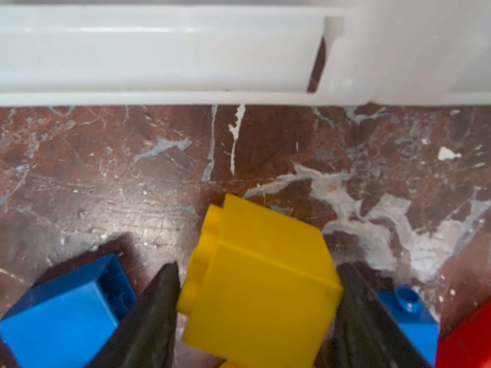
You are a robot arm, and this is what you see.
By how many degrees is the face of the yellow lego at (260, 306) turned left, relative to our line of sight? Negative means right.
-3
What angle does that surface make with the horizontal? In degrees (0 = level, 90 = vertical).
7°
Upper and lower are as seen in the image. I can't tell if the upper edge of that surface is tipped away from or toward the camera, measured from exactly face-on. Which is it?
toward
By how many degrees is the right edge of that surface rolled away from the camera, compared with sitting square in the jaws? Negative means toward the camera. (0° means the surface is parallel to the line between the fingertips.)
2
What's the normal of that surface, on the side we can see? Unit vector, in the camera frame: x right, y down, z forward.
[-0.01, 0.28, -0.96]
